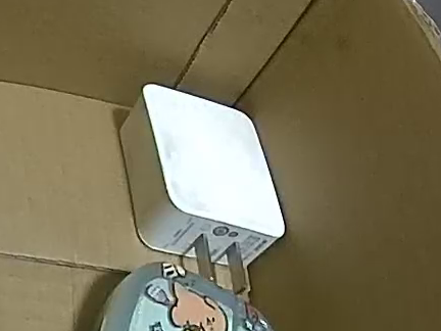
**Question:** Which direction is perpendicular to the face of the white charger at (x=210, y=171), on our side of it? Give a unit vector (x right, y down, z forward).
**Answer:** [0.51, -0.57, -0.65]

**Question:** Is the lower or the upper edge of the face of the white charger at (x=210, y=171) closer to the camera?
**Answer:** Lower.

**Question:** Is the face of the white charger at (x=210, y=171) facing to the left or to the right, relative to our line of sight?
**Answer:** Right.

